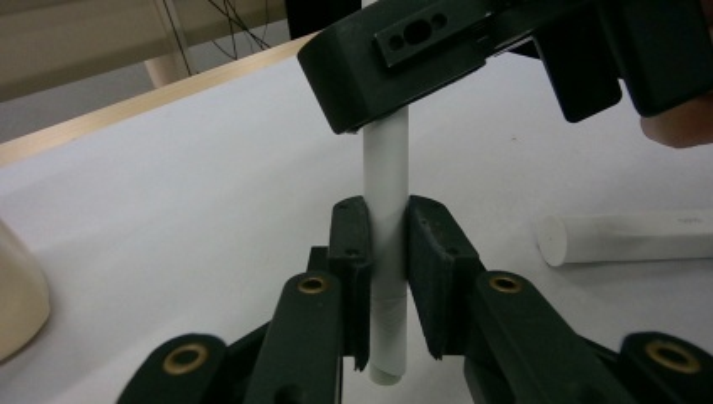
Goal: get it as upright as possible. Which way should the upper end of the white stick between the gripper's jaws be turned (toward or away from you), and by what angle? turn it 31 deg toward me
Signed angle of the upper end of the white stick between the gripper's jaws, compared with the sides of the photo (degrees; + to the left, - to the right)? 1
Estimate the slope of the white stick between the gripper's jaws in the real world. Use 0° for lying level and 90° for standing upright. 59 deg
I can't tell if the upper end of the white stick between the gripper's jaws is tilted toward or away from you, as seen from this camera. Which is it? toward me
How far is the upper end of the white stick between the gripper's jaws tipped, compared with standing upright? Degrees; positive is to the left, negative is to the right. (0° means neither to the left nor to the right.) 2
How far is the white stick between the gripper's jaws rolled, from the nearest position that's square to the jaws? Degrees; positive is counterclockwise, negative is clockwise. 2
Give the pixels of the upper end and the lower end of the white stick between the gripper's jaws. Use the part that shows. x=384, y=107 and x=390, y=385
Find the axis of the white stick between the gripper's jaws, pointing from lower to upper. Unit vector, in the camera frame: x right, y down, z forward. (-0.04, -0.98, -0.19)
